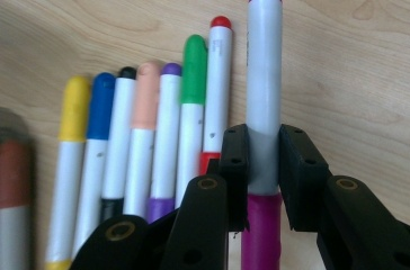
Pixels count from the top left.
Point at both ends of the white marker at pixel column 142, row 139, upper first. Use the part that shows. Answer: column 151, row 61 and column 133, row 219
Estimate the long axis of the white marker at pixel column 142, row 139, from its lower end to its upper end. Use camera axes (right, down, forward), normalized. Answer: [0.10, -0.99, 0.03]
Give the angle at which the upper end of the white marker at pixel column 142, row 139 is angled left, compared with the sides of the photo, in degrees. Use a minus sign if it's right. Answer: -6
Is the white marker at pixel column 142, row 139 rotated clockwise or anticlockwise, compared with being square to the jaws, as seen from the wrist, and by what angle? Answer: 5 degrees clockwise
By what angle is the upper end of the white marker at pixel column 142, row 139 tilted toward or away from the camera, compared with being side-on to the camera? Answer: 0 degrees
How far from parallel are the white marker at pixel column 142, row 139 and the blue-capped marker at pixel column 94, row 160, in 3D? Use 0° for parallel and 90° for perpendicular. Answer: 1 degree
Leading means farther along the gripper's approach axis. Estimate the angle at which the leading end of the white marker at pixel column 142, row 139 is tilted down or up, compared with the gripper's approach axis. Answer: 69 degrees up
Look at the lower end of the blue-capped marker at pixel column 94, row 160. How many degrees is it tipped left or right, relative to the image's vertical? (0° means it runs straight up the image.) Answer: 7 degrees left
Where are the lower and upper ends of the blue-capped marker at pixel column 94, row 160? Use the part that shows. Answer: column 83, row 256 and column 104, row 72
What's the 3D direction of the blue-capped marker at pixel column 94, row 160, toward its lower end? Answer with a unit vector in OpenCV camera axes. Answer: [-0.10, 0.99, -0.02]
